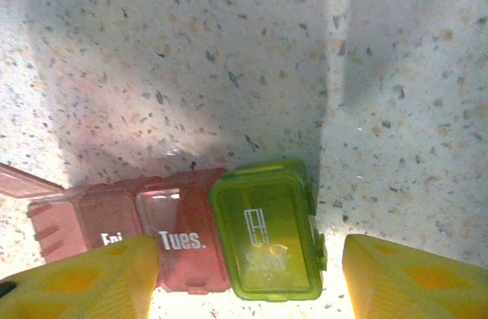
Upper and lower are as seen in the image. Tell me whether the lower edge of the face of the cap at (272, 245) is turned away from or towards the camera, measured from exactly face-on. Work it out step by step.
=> Normal (right, down, forward): x=-0.26, y=0.28, z=-0.92
Result: Away.
